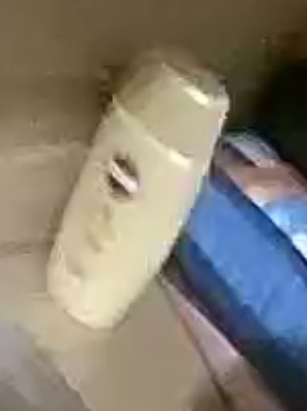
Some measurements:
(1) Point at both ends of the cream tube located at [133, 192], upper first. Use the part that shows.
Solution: [190, 57] and [71, 324]
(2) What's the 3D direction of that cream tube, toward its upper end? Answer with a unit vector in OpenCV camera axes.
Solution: x=0.41, y=-0.81, z=-0.43
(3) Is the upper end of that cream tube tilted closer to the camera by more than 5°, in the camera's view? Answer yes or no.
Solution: yes
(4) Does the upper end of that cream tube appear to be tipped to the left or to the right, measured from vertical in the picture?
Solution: right
